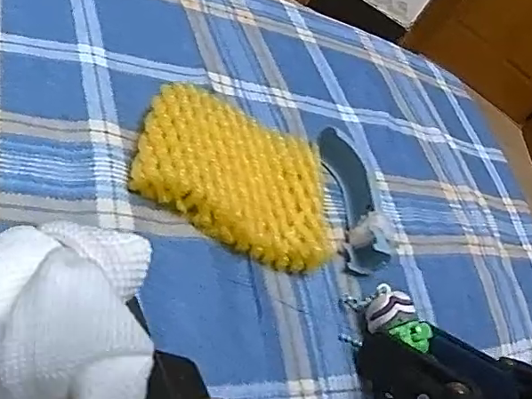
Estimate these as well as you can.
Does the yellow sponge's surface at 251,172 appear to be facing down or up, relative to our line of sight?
up
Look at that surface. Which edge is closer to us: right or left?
the left edge
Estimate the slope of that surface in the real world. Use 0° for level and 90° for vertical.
5 degrees
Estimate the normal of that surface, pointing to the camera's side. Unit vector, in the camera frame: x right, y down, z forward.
(0.54, -0.49, -0.69)
